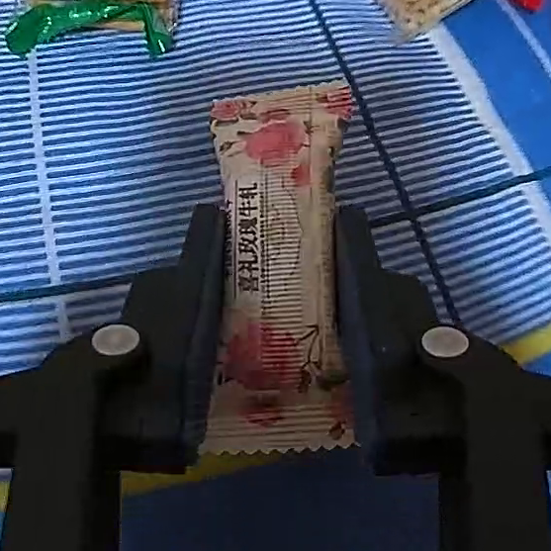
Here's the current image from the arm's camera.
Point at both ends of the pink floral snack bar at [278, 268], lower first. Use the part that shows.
[279, 453] and [276, 80]

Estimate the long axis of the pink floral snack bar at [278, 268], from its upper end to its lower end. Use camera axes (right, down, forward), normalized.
(0.01, 0.98, -0.18)

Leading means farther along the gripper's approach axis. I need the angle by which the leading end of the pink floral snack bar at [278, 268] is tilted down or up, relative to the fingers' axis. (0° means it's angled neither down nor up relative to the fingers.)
Up by 44 degrees

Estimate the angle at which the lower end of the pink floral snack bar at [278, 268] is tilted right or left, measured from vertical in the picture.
0 degrees

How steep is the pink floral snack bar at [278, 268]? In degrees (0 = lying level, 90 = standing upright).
10 degrees

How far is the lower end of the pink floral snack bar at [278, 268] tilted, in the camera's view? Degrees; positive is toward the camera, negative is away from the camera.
12

